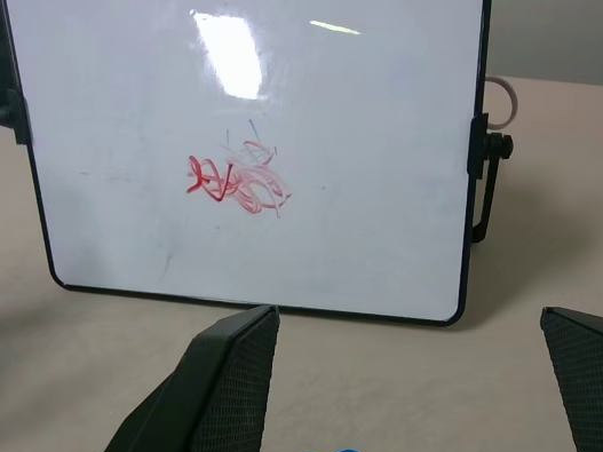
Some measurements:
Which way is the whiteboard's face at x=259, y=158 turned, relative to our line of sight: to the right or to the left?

Left.

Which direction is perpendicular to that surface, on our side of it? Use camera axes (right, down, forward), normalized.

x=-0.31, y=0.17, z=-0.93

